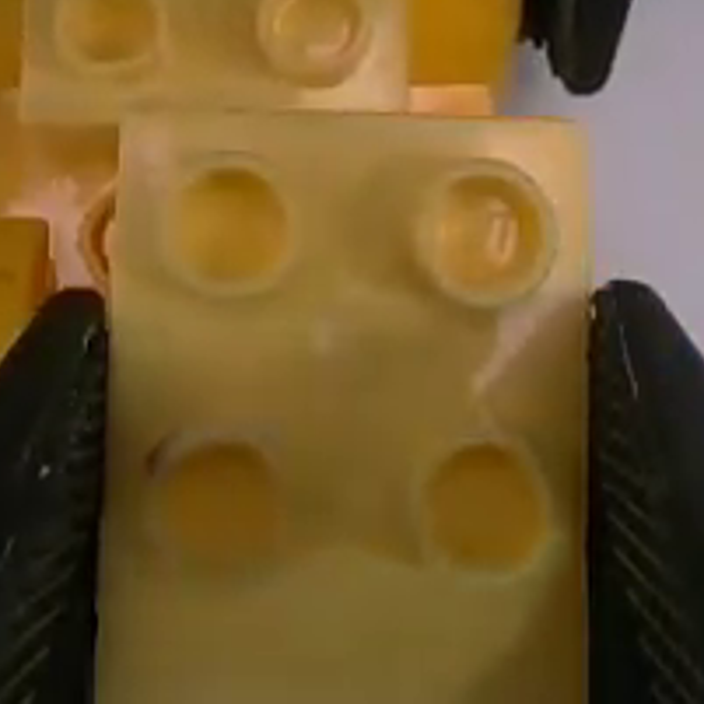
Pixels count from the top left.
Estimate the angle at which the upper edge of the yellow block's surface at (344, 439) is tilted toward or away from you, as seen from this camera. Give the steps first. Normal (right, down, forward): x=0.02, y=0.05, z=-1.00
Result: toward by 6 degrees
